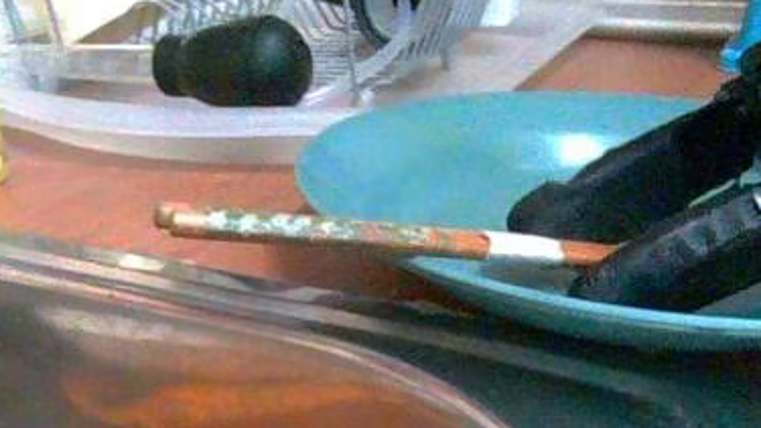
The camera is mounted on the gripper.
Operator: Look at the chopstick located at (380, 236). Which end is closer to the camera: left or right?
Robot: Left
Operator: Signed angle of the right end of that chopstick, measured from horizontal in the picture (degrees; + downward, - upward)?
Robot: 4
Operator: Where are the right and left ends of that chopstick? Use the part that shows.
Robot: (614, 255) and (155, 220)
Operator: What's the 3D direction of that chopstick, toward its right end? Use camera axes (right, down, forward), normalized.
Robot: (0.95, 0.09, 0.30)
